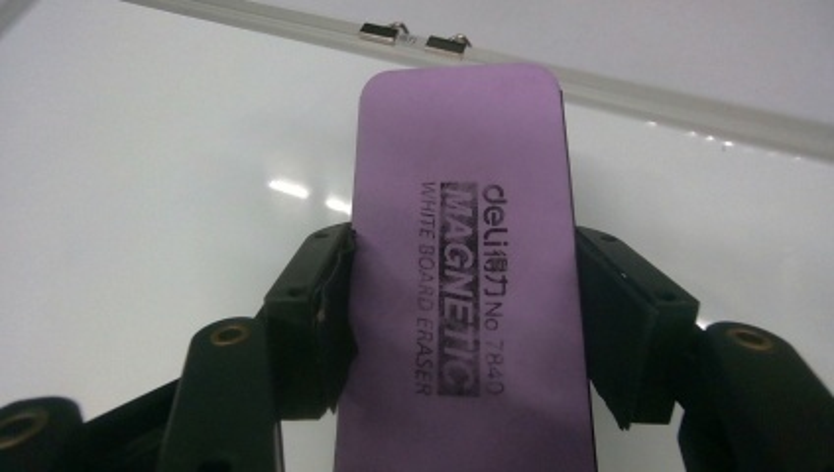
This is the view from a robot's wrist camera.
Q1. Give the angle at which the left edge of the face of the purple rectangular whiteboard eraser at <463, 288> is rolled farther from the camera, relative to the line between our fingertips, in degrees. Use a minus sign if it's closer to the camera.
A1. 8

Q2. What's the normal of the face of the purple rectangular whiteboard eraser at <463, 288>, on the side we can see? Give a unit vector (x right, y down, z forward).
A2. [-0.12, -0.24, -0.96]

